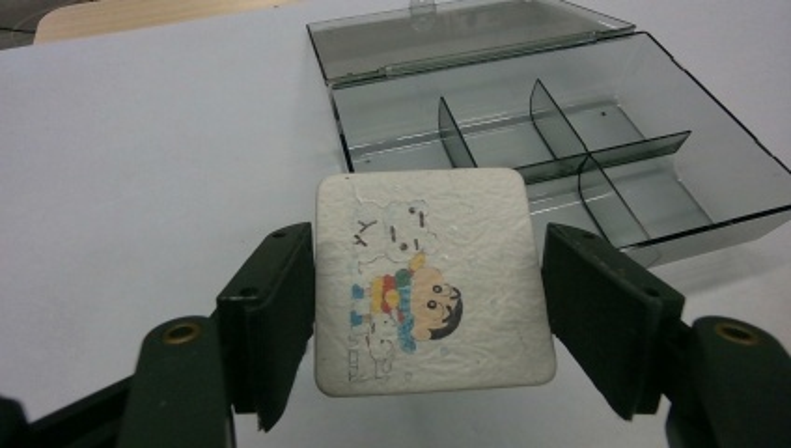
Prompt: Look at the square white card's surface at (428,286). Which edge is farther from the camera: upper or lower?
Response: upper

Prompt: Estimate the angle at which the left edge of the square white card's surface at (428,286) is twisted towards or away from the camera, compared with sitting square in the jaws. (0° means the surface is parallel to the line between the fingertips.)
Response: 0°

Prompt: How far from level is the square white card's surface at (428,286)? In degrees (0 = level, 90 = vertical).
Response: 16°

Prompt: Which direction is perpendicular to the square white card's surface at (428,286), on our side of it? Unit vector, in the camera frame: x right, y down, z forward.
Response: [0.01, -0.29, -0.96]

